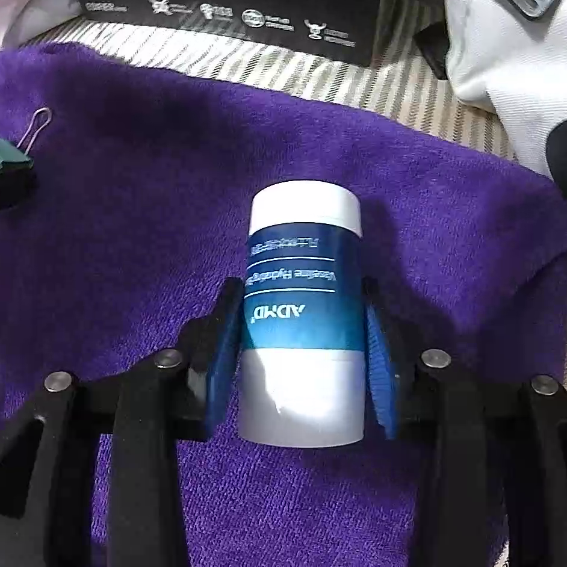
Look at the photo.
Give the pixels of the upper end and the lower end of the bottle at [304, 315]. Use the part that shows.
[307, 180] and [300, 447]
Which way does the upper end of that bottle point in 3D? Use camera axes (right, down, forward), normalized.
[0.04, -0.96, 0.26]
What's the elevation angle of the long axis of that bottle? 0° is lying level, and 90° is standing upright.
2 degrees
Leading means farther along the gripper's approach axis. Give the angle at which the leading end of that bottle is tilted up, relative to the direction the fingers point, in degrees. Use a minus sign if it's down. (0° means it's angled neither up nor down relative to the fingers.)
46
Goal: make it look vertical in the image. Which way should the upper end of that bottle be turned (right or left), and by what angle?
Turn it 1 degree left
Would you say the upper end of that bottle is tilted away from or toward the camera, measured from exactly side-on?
Away
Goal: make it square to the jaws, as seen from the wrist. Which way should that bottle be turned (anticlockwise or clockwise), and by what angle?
Turn it 2 degrees anticlockwise
